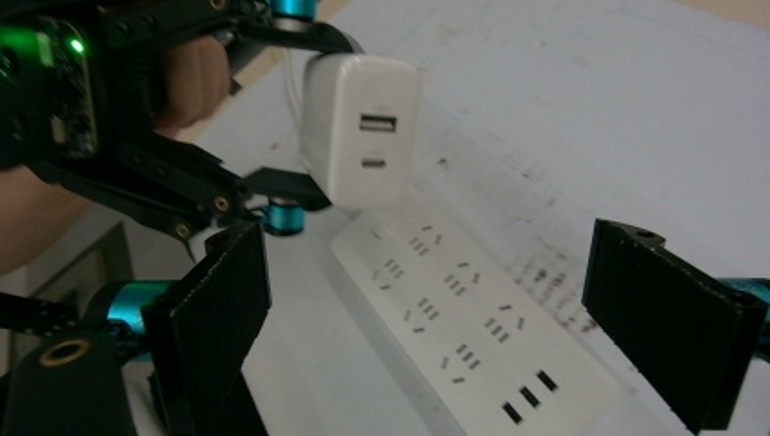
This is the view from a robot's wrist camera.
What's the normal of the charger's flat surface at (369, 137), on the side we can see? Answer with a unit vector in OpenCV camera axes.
[0.27, 0.38, -0.88]
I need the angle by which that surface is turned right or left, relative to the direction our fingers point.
right by 16 degrees
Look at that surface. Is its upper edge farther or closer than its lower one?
closer
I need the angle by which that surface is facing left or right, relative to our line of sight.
right by 14 degrees
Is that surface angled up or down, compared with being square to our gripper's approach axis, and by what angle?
down by 5 degrees
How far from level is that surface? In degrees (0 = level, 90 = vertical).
63 degrees
